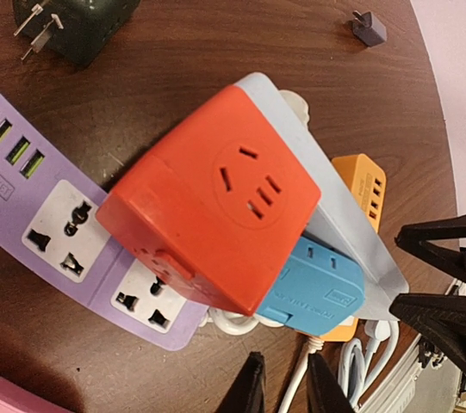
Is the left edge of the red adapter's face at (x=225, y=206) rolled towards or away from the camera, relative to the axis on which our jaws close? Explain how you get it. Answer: Normal (right, down, forward): [0.52, -0.15, -0.84]
Line between the fingertips: [0.98, 0.00, -0.18]
Result: Towards the camera.
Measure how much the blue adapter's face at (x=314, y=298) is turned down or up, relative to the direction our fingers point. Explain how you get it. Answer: Normal (right, down, forward): [-0.25, 0.57, -0.78]
Fingers: [0.17, -0.39, 0.91]
Result: Down by 12°.
